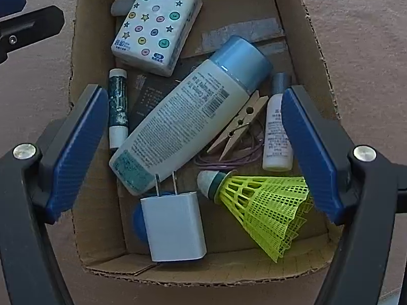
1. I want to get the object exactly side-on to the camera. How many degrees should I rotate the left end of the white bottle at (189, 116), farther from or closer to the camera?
Turn it 4 degrees closer to the camera
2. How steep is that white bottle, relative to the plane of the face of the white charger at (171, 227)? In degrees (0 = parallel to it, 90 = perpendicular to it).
0 degrees
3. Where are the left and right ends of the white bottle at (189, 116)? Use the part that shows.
(119, 181) and (255, 47)
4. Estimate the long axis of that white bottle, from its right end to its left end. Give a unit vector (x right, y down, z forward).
x=-0.70, y=0.71, z=0.12
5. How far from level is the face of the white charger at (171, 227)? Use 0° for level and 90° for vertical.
3 degrees
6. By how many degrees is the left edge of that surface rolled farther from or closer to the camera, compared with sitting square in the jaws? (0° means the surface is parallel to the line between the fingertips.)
14 degrees farther
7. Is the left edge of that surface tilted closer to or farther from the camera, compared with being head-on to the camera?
Farther
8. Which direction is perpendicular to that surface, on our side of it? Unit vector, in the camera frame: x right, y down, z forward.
x=-0.21, y=-0.05, z=-0.98
